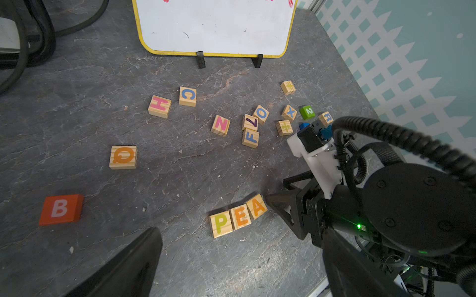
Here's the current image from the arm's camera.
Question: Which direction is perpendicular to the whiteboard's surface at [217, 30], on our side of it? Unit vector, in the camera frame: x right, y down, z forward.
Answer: (0.51, 0.54, -0.67)

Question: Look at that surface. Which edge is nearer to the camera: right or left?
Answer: left

